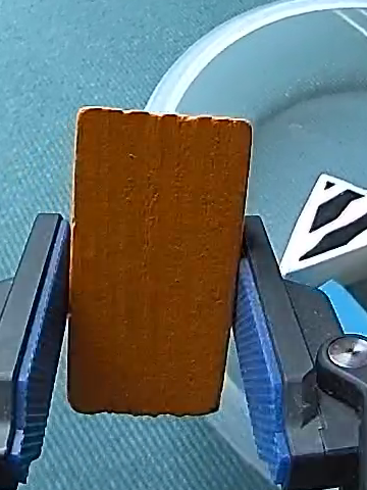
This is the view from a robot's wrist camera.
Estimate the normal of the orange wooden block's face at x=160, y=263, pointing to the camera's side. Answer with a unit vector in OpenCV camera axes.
(0.08, 0.31, -0.95)
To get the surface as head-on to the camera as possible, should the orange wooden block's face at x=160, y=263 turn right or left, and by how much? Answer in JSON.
{"turn": "left", "degrees": 3}
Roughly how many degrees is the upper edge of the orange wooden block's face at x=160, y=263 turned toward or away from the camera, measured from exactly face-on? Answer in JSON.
{"direction": "toward", "degrees": 20}
